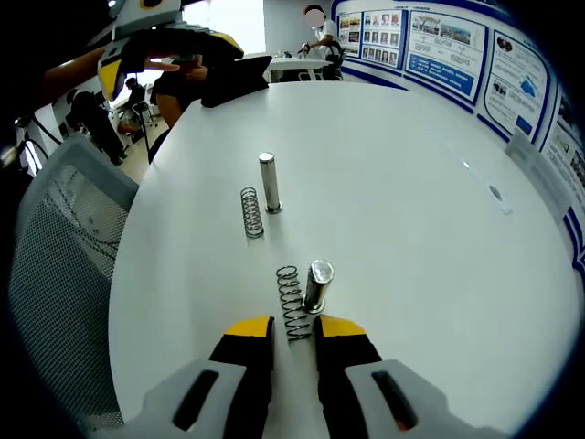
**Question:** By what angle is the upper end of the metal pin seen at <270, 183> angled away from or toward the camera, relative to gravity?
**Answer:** 1° toward.

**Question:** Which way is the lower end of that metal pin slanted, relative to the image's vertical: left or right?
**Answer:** Right.

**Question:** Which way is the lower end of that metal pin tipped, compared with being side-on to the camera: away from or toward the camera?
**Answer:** Away.

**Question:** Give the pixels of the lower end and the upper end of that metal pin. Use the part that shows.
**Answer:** <275, 213> and <265, 152>

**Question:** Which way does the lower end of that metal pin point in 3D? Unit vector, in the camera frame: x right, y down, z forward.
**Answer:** (0.04, 0.61, 0.79)

